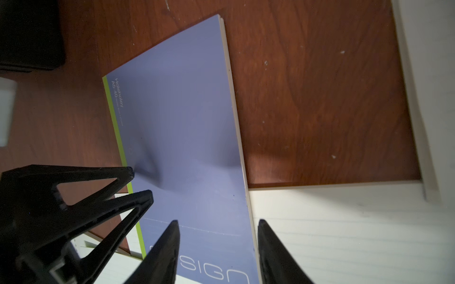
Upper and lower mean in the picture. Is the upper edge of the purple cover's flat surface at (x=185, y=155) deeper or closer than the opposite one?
Closer
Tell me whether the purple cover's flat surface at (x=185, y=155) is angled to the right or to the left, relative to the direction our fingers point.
Left
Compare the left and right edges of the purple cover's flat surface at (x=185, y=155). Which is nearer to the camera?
Right
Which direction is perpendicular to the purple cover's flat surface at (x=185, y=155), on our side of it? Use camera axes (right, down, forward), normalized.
(-0.37, 0.18, -0.91)
